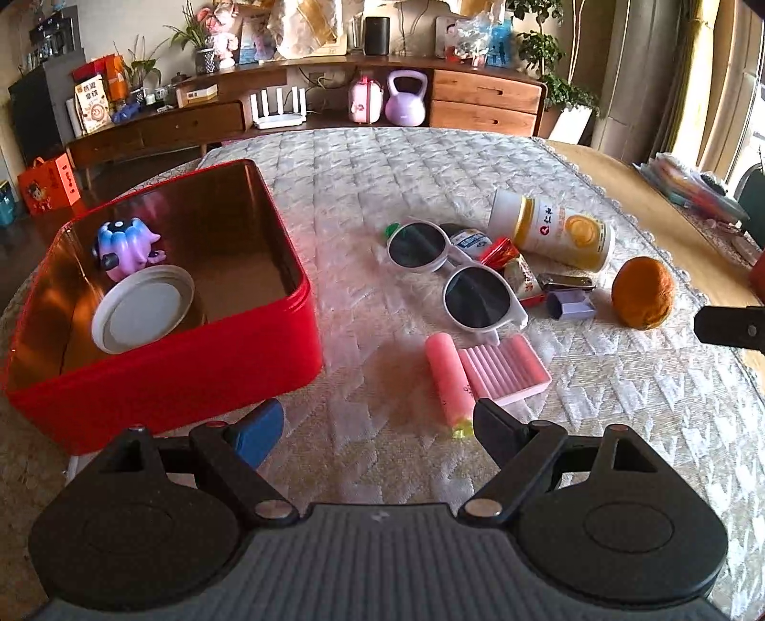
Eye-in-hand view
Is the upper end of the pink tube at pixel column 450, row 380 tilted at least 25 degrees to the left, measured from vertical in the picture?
no

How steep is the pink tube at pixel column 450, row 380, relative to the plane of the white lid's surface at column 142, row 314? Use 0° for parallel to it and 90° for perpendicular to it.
3 degrees

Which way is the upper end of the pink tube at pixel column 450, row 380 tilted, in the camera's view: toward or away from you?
away

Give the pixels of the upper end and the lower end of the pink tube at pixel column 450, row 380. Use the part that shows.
column 436, row 333 and column 463, row 428

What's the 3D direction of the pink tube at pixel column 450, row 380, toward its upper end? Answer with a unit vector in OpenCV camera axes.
x=-0.13, y=-0.70, z=0.70

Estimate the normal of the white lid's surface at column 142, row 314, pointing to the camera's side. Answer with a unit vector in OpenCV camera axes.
x=0.05, y=-0.67, z=-0.74

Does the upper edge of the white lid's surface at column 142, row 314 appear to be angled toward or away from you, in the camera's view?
away

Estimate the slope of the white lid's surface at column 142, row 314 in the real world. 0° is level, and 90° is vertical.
2 degrees

